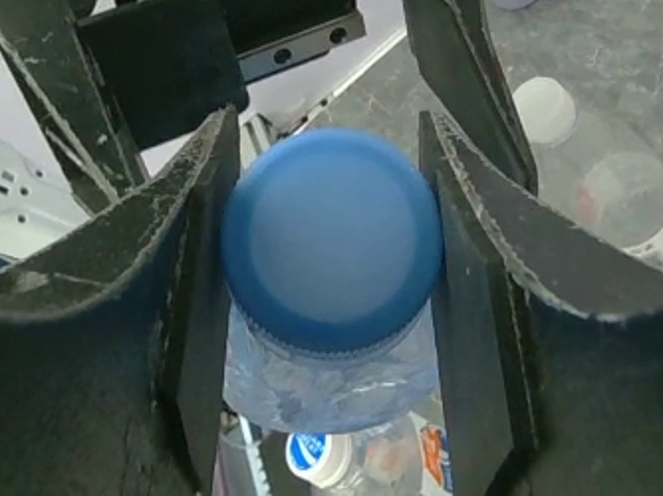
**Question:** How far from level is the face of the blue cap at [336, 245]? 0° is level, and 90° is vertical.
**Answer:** 42°.

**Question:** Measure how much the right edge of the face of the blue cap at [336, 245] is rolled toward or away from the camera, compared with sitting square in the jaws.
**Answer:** 2° away.

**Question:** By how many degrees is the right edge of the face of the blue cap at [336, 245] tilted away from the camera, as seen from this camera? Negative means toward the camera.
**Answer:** 1

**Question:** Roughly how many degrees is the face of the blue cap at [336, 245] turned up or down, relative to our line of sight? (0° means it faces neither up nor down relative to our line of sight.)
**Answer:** 10° up.

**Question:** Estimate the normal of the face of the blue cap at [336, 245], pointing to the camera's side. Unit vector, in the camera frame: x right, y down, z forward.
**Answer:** x=0.02, y=-0.17, z=-0.99

